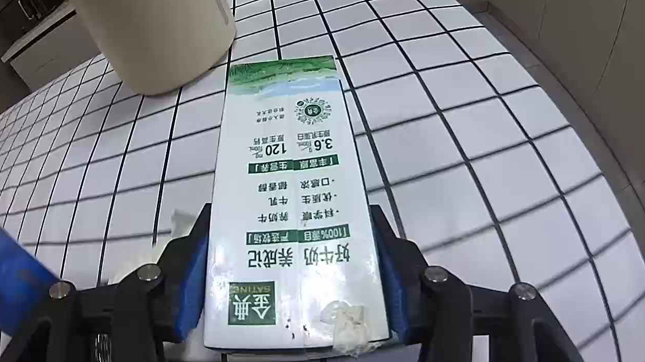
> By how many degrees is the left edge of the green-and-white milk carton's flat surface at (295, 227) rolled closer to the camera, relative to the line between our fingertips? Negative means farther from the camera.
-7
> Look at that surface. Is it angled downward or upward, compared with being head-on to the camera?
up
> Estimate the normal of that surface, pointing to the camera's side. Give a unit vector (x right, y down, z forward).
x=-0.05, y=-0.53, z=-0.85
